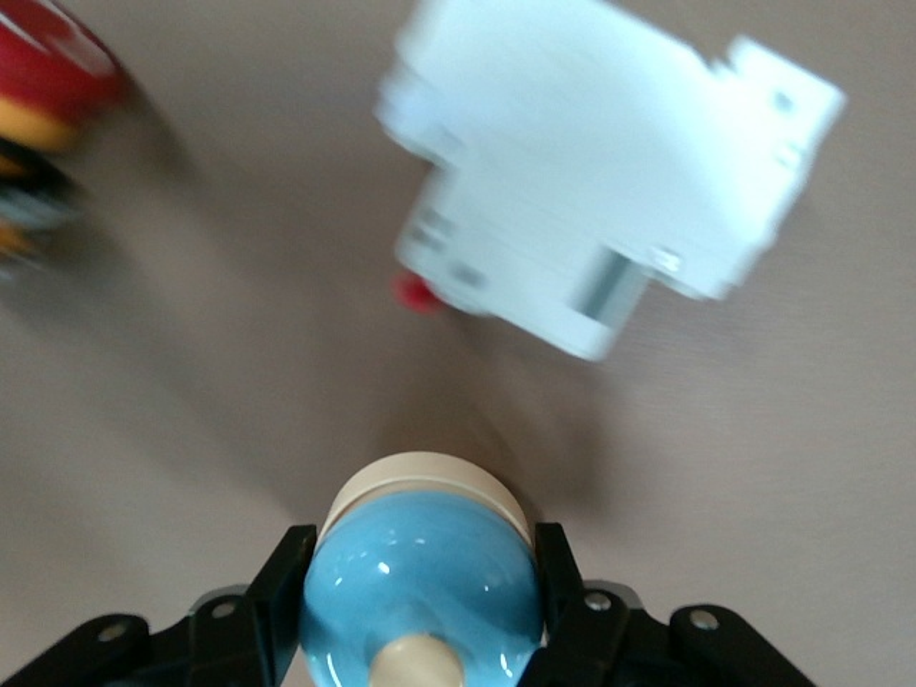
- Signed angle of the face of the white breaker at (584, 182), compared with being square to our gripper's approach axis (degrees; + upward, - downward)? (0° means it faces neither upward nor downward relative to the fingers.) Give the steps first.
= Normal (right, down, forward): x=-0.14, y=0.25, z=-0.96
Fingers: x=0.00, y=-0.11, z=0.99
Result: -8
